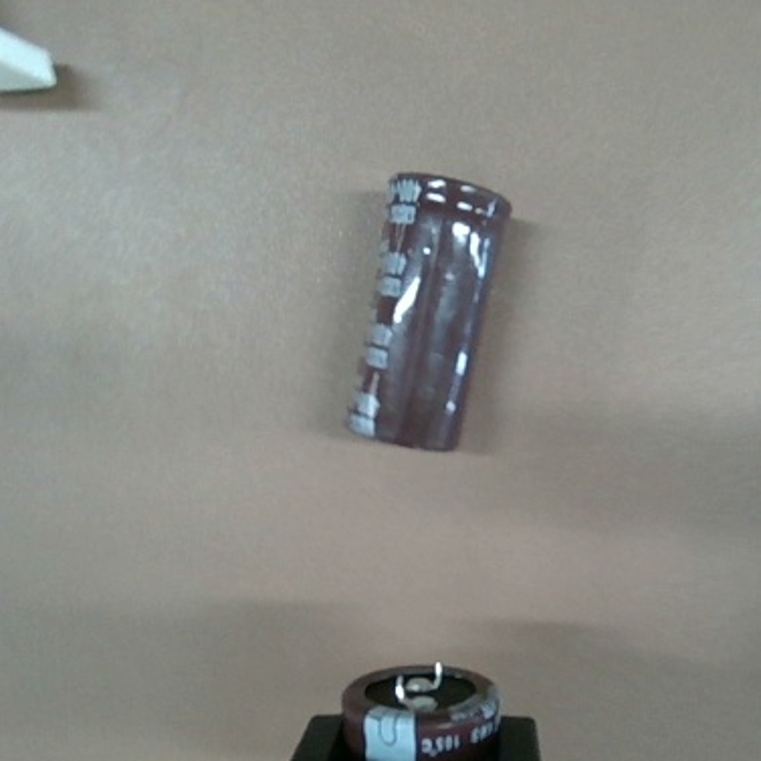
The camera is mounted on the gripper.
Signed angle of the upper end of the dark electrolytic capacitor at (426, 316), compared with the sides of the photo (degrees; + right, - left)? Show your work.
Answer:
Ends: upper (456, 180); lower (399, 443)
Result: 12
